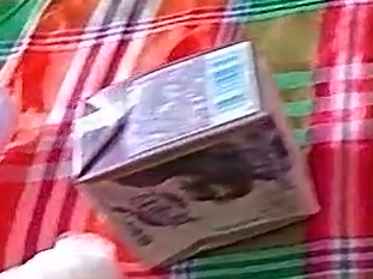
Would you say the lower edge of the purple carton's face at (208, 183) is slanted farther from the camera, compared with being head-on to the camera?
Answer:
Yes.
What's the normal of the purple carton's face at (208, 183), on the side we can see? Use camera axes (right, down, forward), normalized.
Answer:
x=0.03, y=0.75, z=-0.66
